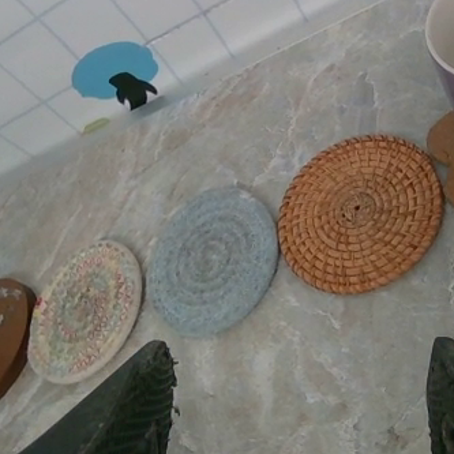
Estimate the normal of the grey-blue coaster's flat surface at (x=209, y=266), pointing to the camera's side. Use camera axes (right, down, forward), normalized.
[-0.55, -0.43, -0.72]
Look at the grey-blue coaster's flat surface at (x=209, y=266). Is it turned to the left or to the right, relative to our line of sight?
Left.
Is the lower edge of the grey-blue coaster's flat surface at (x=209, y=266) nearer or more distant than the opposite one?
Nearer.
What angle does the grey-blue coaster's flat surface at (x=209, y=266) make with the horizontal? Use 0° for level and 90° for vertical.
1 degree.
